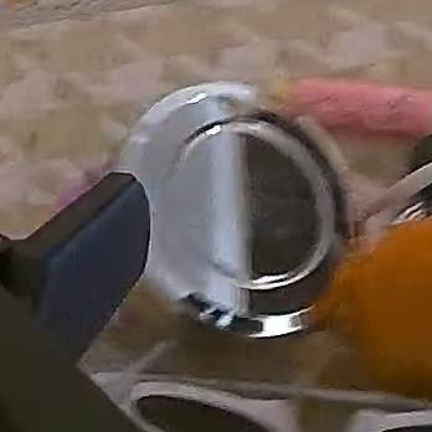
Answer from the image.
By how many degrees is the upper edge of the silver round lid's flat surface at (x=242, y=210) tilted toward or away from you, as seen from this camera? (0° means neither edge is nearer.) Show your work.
Normal (right, down, forward): (0.29, -0.12, -0.95)
Result: Away from me by 8 degrees.
